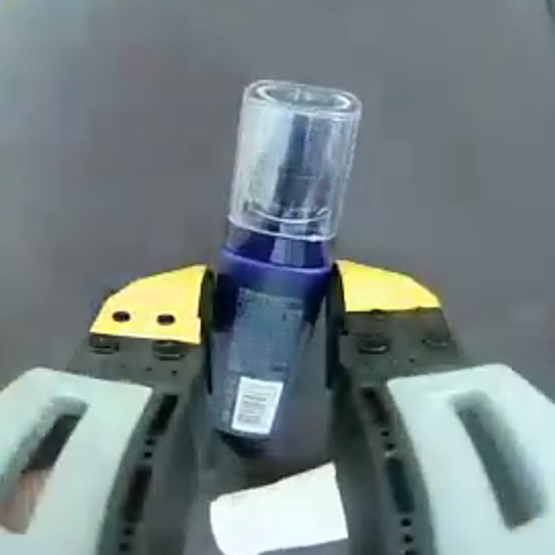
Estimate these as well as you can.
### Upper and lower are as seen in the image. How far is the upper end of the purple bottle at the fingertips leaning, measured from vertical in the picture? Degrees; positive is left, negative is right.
-13

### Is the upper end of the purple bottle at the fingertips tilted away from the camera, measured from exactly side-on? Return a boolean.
False

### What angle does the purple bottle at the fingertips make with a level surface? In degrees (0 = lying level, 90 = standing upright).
37 deg

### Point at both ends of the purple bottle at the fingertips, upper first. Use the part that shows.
(x=317, y=87) and (x=233, y=443)

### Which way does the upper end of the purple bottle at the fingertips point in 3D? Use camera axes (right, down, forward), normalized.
x=0.19, y=-0.86, z=-0.47

